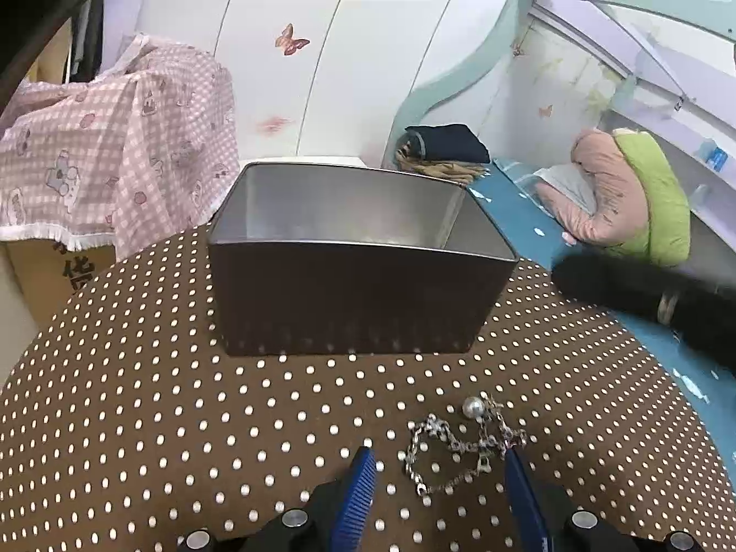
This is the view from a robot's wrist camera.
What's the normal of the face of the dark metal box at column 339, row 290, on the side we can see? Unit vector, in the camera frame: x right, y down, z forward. [0.12, 0.62, -0.78]
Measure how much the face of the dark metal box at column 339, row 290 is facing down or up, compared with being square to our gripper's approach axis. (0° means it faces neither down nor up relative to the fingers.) 41 degrees down
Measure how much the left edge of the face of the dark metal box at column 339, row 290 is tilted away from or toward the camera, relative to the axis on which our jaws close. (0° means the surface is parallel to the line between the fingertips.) 15 degrees toward the camera
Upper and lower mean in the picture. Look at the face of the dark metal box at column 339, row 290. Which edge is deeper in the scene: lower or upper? the lower edge
